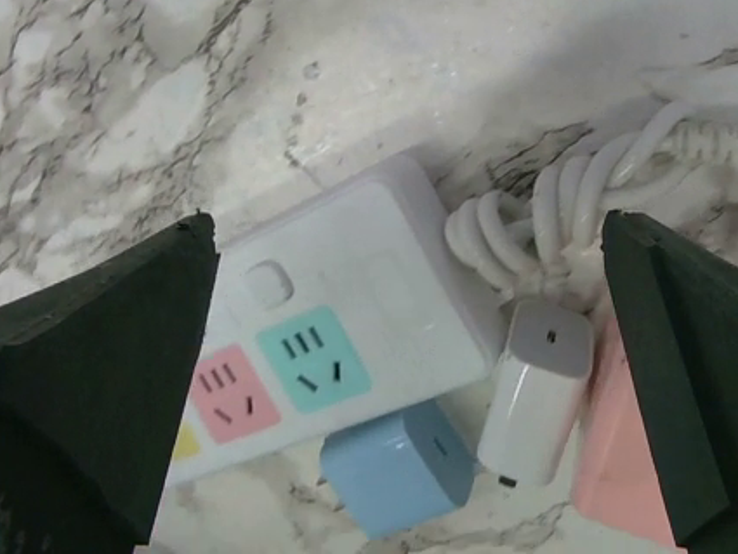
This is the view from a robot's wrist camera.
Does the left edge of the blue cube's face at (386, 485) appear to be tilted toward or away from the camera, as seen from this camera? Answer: Away
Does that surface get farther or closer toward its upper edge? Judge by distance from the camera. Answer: Closer
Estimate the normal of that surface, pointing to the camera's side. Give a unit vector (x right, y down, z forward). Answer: x=-0.37, y=0.41, z=-0.84
